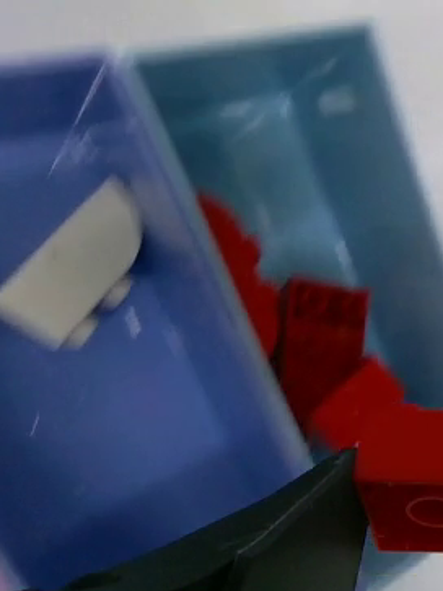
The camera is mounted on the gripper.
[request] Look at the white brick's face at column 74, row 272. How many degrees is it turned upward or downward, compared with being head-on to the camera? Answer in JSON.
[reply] {"direction": "up", "degrees": 4}
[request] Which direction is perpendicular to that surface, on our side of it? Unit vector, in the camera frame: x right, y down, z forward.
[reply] [0.28, -0.05, -0.96]
